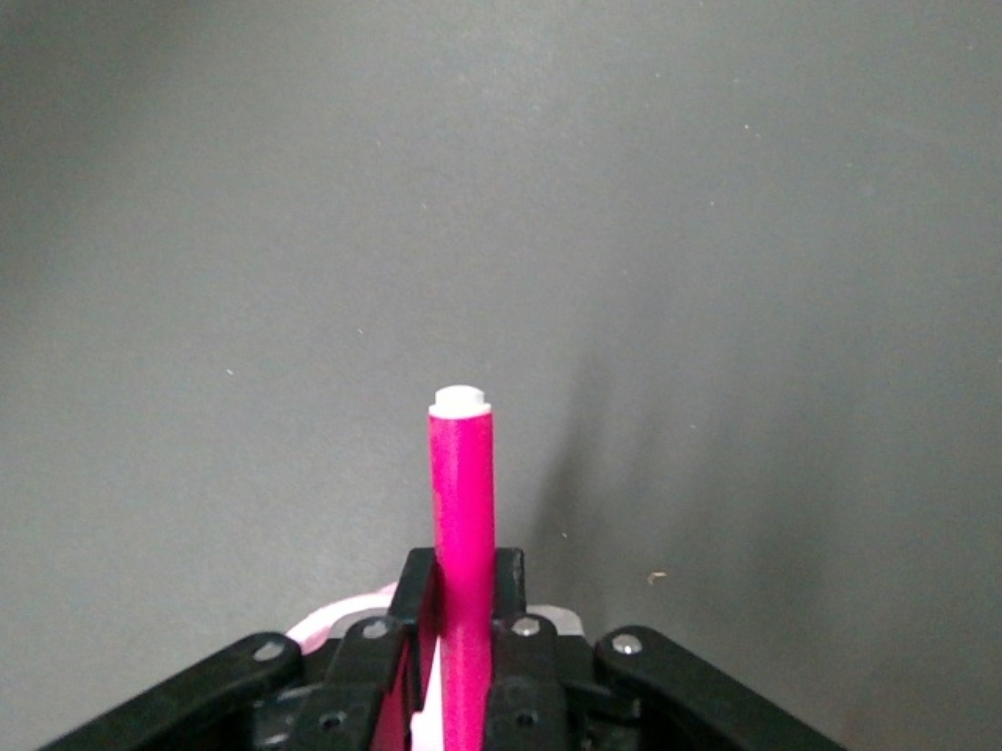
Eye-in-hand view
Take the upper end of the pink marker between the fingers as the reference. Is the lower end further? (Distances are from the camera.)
yes

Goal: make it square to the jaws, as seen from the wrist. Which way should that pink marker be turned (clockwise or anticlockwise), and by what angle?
0°

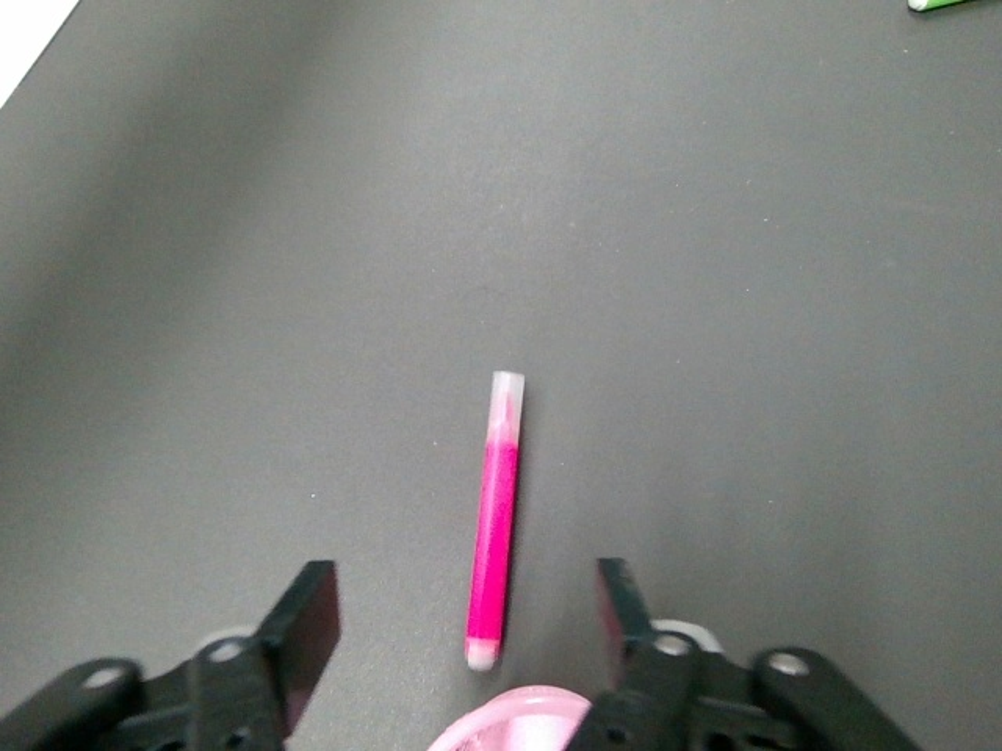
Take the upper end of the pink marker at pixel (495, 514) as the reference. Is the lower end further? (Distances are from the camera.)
no

